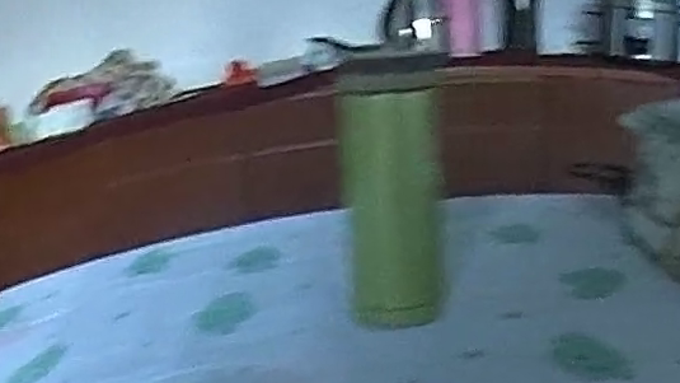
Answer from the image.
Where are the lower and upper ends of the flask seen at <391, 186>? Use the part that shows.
<406, 327> and <378, 48>
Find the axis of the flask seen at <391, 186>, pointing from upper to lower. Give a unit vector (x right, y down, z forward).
(0.14, 0.96, 0.26)
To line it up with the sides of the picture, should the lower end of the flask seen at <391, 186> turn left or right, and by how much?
Turn it 6 degrees left.
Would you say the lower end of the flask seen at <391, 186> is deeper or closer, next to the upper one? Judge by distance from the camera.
Deeper.
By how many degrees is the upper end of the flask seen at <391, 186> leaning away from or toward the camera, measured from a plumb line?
0 degrees.
